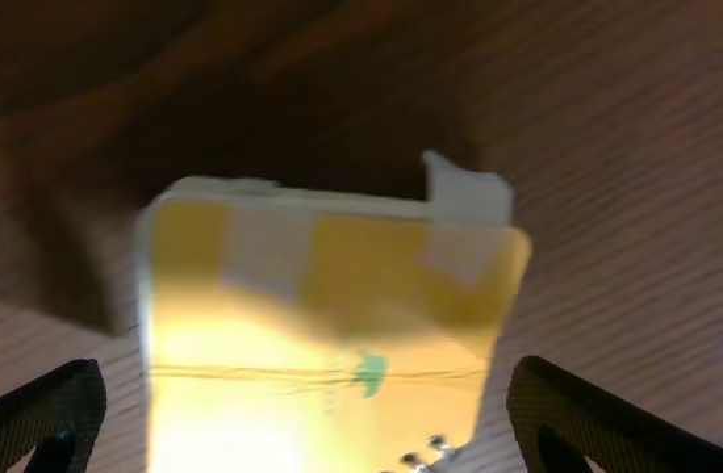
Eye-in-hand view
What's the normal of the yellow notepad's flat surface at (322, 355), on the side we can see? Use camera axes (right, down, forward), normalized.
[0.17, 0.33, -0.93]

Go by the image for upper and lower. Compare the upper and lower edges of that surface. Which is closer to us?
upper

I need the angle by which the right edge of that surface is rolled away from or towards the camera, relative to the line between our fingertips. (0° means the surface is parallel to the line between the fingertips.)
3° away

